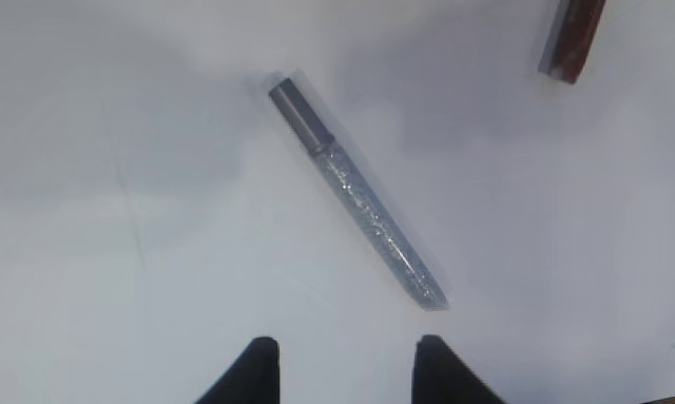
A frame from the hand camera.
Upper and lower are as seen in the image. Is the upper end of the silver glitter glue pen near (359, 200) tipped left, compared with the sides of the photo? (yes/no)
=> Yes
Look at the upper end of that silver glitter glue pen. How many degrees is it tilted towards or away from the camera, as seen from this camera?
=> Towards by 16°
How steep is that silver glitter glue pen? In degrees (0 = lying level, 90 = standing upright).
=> 1°
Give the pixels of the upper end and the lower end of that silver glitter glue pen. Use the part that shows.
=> (277, 84) and (440, 313)
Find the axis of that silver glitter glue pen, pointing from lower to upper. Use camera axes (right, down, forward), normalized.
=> (-0.57, -0.79, -0.23)
